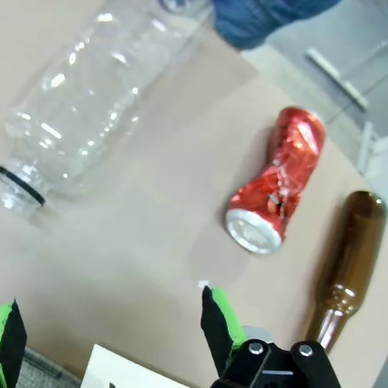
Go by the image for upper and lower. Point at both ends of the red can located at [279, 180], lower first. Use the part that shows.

[242, 246] and [311, 112]

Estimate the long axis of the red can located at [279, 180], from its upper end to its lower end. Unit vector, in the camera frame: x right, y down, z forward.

x=-0.52, y=0.79, z=-0.33

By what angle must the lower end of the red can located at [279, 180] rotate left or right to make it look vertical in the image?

Turn it 27 deg right.

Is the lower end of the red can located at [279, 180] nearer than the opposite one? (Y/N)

Y

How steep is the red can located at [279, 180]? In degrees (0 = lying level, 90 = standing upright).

3 deg.

